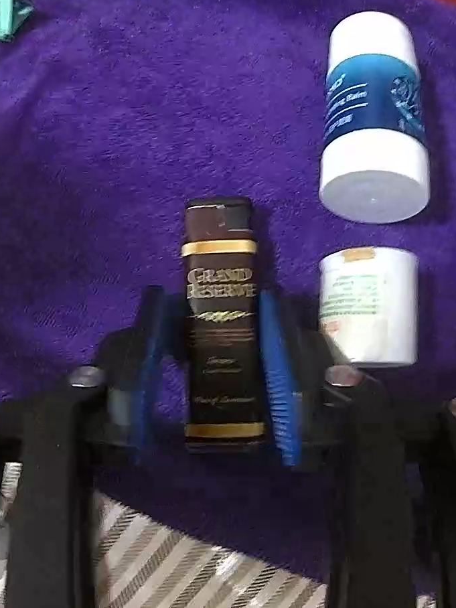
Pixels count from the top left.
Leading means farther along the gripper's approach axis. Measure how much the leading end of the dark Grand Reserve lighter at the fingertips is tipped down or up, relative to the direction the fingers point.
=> up by 48 deg
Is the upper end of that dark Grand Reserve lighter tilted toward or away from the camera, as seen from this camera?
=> away from the camera
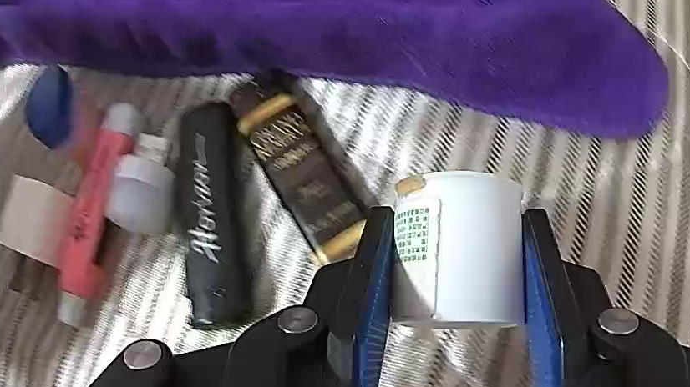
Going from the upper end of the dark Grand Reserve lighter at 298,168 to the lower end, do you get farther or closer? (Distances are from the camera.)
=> closer
